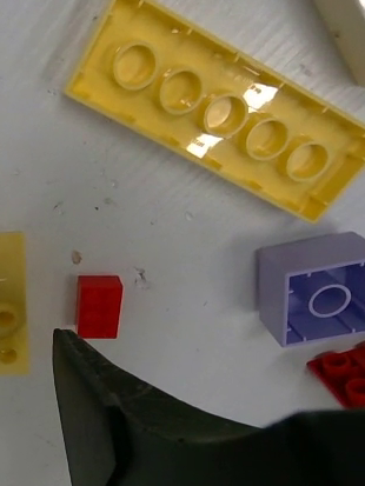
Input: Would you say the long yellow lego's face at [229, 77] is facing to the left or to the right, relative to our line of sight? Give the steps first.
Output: Normal (right, down, forward): [0.28, 0.43, -0.86]
Result: To the right.
